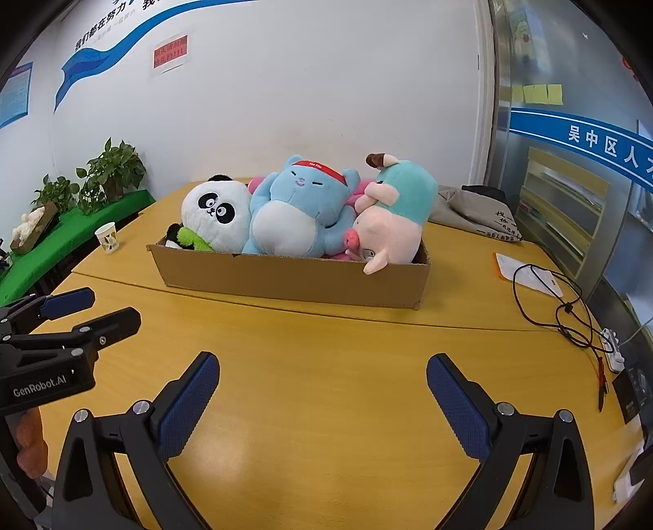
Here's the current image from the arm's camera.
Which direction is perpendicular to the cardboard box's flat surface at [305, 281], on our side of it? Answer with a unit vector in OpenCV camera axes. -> x=-0.10, y=0.61, z=-0.79
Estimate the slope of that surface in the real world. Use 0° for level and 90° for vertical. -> 86°
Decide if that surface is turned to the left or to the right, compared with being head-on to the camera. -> to the left
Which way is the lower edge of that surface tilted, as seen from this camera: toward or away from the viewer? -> away from the viewer
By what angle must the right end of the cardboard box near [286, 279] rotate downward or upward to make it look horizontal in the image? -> turn it upward by 6°
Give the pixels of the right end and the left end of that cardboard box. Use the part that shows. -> [428, 293] and [145, 265]
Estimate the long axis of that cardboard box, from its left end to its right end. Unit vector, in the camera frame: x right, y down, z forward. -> x=0.99, y=0.09, z=-0.05
